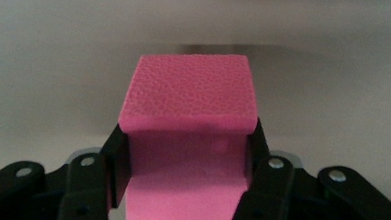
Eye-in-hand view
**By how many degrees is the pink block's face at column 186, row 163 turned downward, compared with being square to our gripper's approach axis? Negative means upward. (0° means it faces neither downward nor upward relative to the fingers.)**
11

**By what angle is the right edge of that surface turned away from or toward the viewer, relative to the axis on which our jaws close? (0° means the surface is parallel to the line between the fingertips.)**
away from the viewer by 1 deg

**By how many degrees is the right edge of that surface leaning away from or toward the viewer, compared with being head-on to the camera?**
toward the viewer by 3 deg

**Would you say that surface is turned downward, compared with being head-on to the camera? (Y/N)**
Y

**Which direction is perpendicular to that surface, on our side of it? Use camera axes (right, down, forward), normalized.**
(-0.02, 0.53, -0.85)

